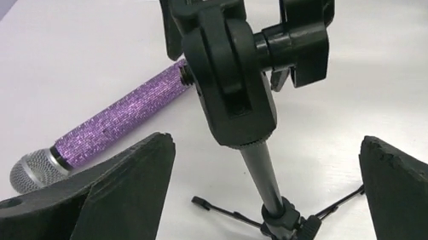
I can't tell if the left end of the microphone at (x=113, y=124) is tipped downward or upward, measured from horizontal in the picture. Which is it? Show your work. Ends: left (x=15, y=189); right (x=192, y=70)
Result: down
